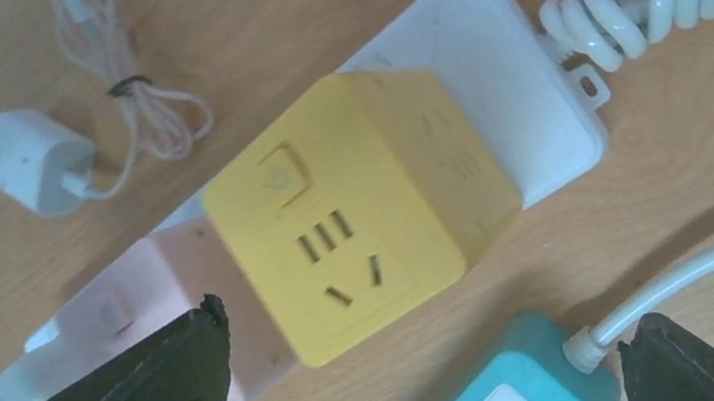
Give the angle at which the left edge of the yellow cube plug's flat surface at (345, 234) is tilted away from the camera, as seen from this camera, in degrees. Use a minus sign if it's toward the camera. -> 30
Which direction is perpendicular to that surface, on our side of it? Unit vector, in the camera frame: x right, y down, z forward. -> (-0.47, 0.22, -0.85)
